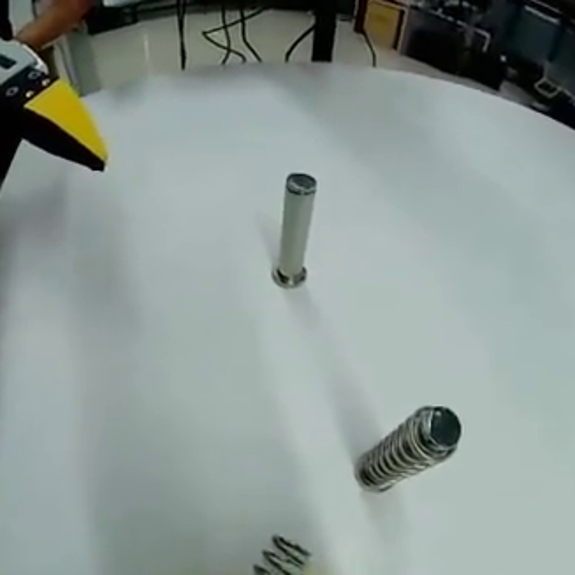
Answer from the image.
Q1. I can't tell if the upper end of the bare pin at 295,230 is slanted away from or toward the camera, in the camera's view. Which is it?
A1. toward the camera

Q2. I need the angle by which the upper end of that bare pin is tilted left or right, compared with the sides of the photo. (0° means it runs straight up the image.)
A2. 7 degrees right

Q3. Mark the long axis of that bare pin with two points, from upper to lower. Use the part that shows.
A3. 301,173 and 288,288

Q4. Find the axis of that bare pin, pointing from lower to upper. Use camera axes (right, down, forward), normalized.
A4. (0.08, -0.62, -0.78)

